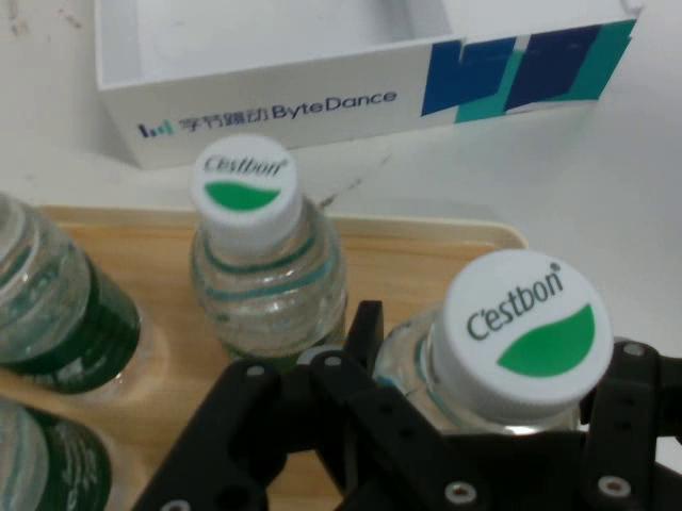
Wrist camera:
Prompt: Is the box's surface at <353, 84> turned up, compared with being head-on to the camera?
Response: No.

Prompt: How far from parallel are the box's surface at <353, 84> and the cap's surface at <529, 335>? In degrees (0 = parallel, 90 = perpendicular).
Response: 81°.

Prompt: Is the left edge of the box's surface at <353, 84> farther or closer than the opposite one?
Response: Closer.

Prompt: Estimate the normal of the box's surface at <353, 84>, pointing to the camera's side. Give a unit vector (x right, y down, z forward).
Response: (0.18, 0.90, -0.40)

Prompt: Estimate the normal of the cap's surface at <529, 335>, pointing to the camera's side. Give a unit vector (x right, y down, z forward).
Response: (-0.04, -0.55, -0.83)

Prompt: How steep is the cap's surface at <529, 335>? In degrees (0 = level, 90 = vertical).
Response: 9°.

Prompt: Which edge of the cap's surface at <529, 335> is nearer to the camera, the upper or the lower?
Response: Lower.

